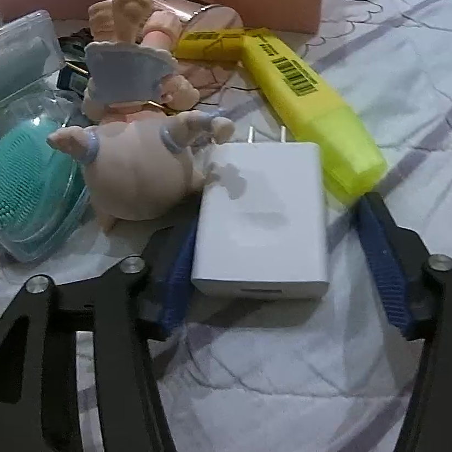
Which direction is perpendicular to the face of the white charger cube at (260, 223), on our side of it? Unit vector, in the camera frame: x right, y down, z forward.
x=-0.18, y=-0.41, z=-0.89
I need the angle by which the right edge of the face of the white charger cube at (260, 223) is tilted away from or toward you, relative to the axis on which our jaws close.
Toward me by 3°.
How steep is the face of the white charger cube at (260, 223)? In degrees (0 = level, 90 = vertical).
4°.
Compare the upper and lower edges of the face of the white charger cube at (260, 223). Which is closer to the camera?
The lower edge.
